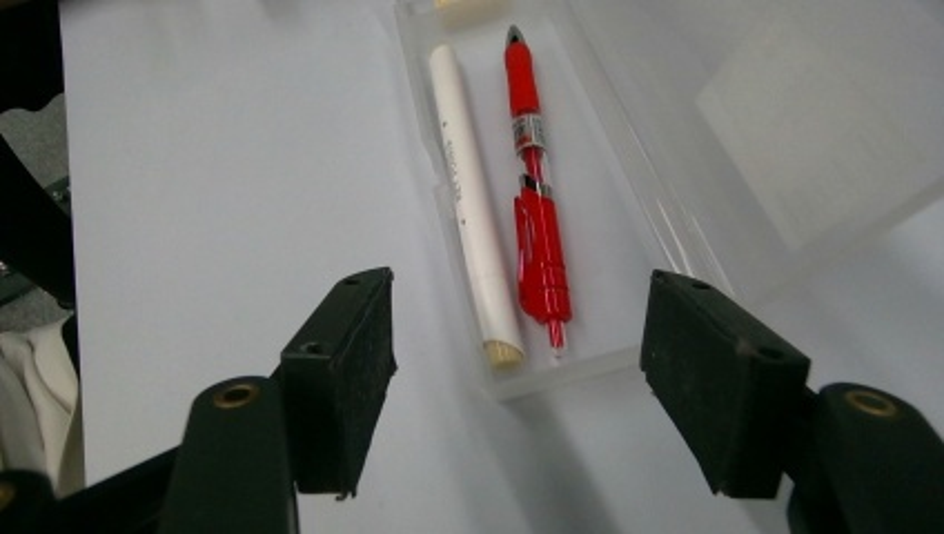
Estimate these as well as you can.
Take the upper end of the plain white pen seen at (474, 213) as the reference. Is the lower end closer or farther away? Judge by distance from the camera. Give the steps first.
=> Ends: lower (507, 369); upper (439, 46)
Axis, upper to lower (right, down, forward): x=0.17, y=0.88, z=-0.45
Result: Closer
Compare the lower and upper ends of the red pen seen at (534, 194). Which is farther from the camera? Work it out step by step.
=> Ends: lower (550, 349); upper (516, 26)
Axis, upper to lower (right, down, forward): x=0.03, y=0.91, z=-0.42
Result: The upper end
